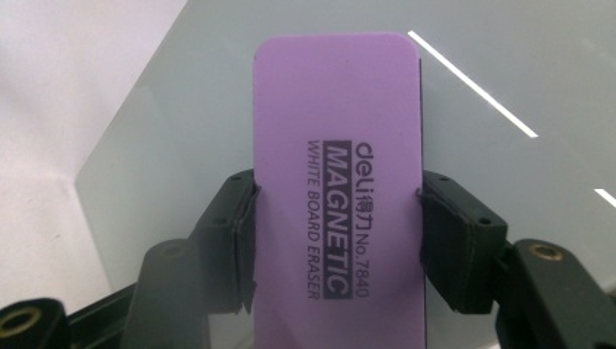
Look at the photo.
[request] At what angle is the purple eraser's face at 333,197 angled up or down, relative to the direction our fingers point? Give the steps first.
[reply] Normal (right, down, forward): (-0.09, -0.07, -0.99)
Fingers: (-0.01, -0.31, 0.95)
Result: Up by 22 degrees
